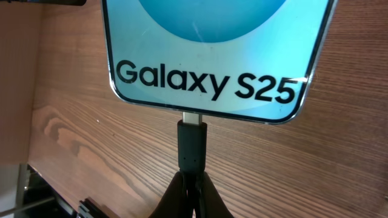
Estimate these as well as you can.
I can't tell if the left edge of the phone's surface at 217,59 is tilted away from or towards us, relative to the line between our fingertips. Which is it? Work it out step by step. Normal (right, down, forward): (-0.23, 0.38, -0.90)
Line between the fingertips: (1.00, 0.01, 0.00)
Result: away
